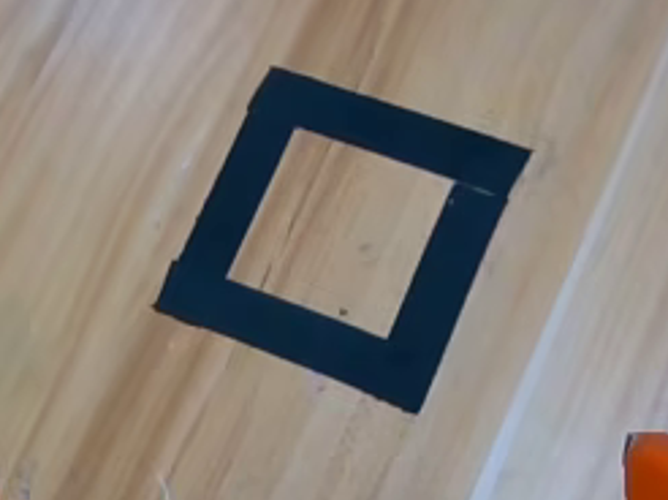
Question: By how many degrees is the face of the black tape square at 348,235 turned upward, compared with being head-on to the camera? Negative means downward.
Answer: 23

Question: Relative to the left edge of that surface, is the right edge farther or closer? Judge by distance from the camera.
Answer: closer

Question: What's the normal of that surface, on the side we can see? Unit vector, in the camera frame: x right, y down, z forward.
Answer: x=-0.15, y=-0.37, z=-0.92

